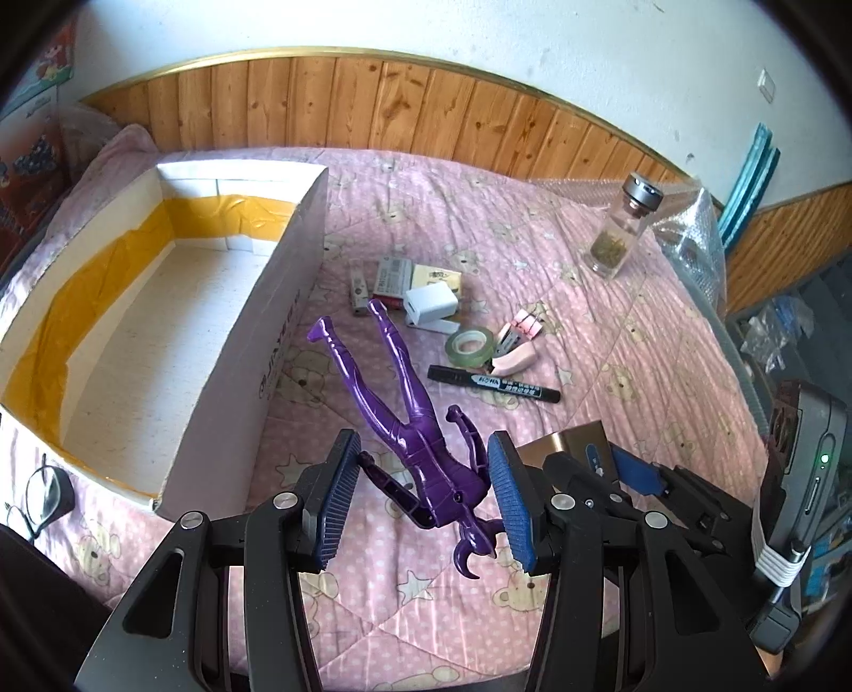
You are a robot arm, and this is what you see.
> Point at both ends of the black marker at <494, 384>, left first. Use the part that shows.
<428, 371> and <560, 397>
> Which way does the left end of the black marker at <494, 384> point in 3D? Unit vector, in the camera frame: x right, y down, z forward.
x=-0.97, y=-0.21, z=-0.10
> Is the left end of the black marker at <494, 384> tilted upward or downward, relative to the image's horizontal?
up
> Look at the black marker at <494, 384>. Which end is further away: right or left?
right
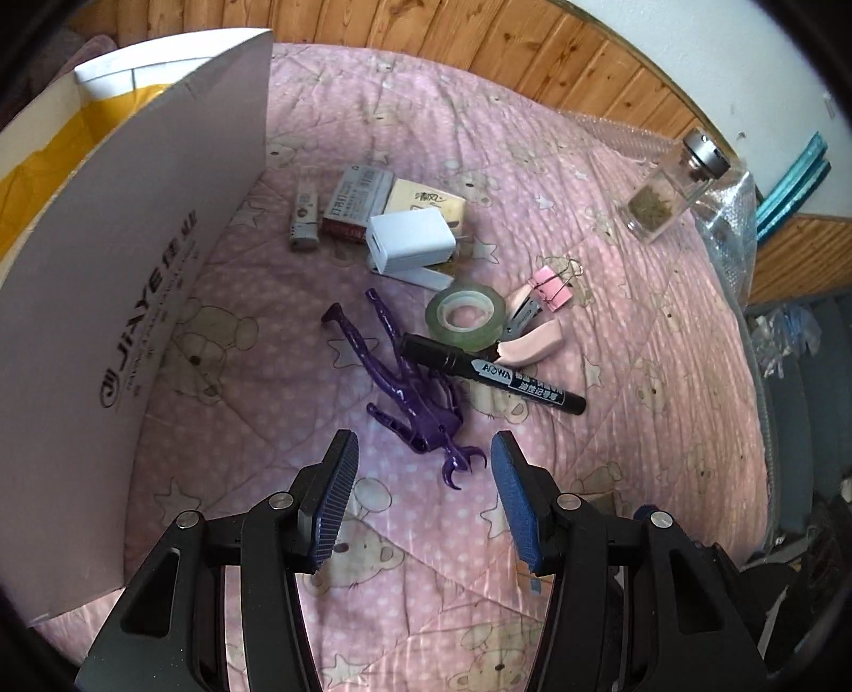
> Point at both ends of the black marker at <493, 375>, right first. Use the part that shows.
<585, 408> and <400, 342>
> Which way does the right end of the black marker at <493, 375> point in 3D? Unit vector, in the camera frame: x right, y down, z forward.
x=0.91, y=0.33, z=0.24
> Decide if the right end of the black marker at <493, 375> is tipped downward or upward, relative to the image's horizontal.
down
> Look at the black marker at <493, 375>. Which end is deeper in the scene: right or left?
right
